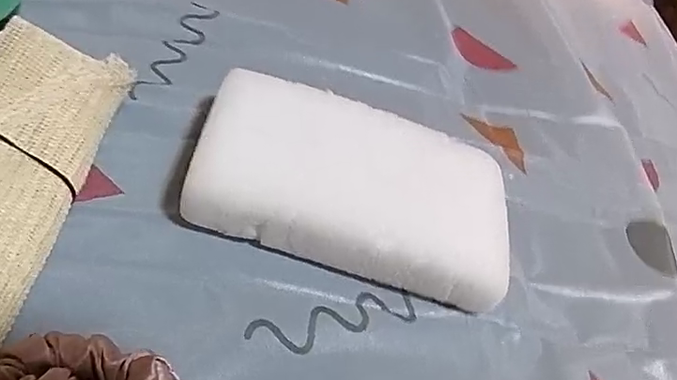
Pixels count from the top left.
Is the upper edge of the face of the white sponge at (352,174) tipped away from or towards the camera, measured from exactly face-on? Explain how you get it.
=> Normal (right, down, forward): [0.28, -0.57, -0.77]
Result: Away from the camera
